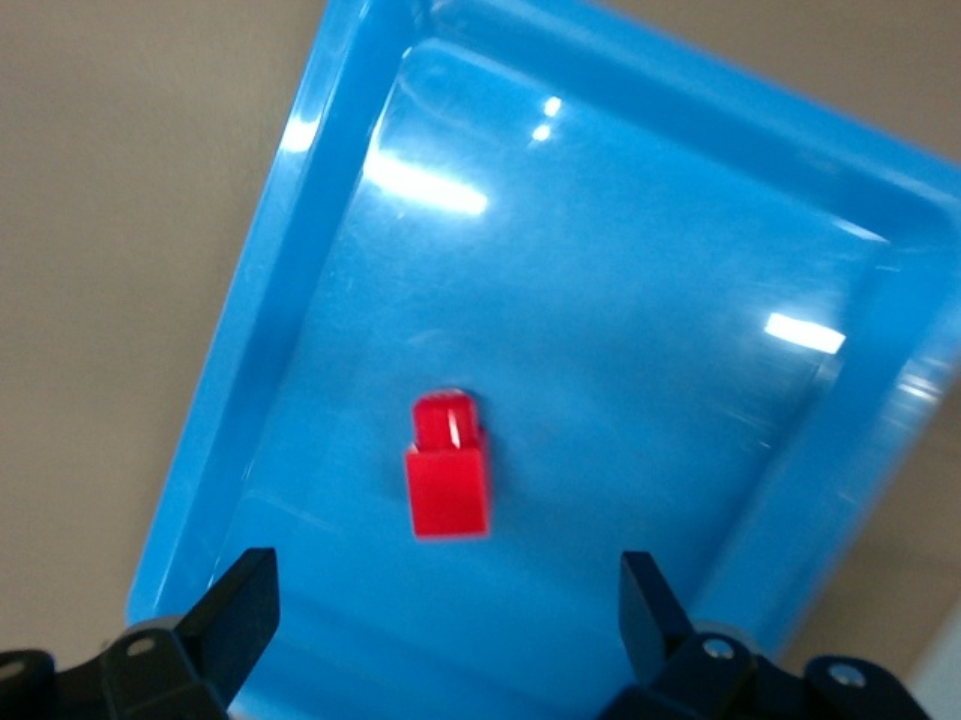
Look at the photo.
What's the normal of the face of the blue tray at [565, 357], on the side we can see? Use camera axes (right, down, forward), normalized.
(-0.07, 0.19, -0.98)
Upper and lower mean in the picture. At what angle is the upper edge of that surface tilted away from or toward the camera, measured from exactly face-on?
11 degrees toward
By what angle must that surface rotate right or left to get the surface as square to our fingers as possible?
Turn it 4 degrees right
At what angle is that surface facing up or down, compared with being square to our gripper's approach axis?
6 degrees down
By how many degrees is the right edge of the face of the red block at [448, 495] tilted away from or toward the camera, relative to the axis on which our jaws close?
2 degrees toward
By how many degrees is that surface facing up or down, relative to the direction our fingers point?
5 degrees down
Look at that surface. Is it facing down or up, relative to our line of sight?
Down
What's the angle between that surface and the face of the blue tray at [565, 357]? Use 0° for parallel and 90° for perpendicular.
2 degrees
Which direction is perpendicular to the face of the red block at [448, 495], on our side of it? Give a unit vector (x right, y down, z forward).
(-0.04, 0.16, -0.99)
